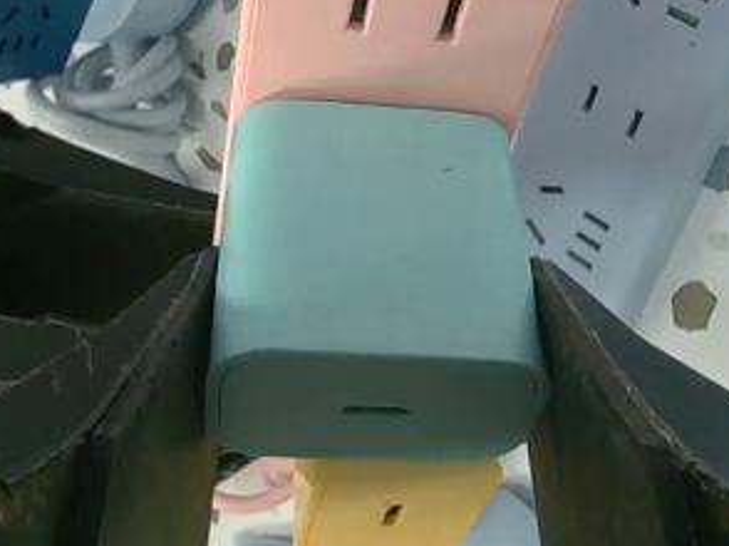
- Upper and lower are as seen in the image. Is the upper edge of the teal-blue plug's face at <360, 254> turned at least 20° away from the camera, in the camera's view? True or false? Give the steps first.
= Normal (right, down, forward): x=0.11, y=-0.58, z=-0.81
Result: True.
